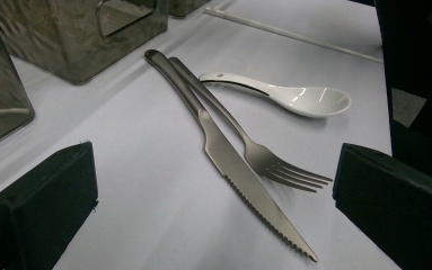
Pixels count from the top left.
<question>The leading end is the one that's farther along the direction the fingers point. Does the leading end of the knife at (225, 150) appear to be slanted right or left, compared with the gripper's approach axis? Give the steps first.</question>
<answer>Ends: upper (152, 46); lower (306, 267)
Axis, lower to upper (right, down, forward): [-0.50, -0.71, 0.50]
Fingers: [-0.09, -0.30, 0.95]
Result: left</answer>
